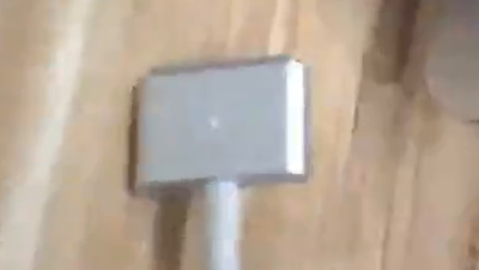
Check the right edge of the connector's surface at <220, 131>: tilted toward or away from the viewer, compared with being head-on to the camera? Toward the viewer
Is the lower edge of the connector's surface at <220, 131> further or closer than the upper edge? Closer
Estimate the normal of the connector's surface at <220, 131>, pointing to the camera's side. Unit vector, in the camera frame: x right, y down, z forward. x=-0.31, y=-0.25, z=-0.91
